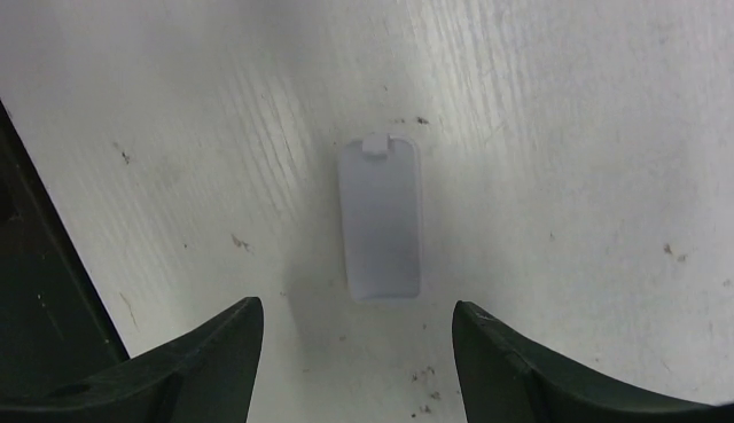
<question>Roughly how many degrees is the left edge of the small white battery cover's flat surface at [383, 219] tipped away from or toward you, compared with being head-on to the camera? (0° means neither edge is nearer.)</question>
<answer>2° away from me</answer>
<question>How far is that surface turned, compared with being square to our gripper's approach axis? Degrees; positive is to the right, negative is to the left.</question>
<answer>-6</answer>
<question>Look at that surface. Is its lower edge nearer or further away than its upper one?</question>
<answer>Further away</answer>
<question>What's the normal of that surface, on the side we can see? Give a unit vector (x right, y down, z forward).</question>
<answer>x=-0.08, y=0.22, z=-0.97</answer>
